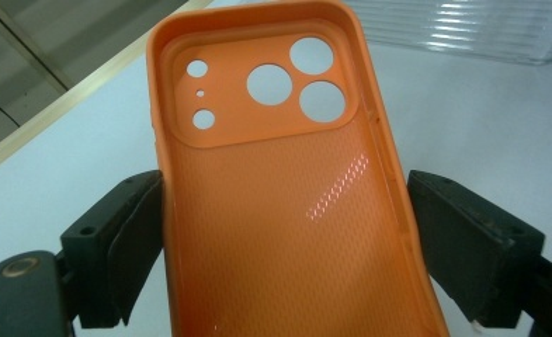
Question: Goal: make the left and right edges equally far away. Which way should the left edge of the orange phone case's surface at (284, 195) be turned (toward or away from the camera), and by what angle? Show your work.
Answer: Normal (right, down, forward): (0.07, -0.26, -0.96)
Result: turn it 6° away from the camera

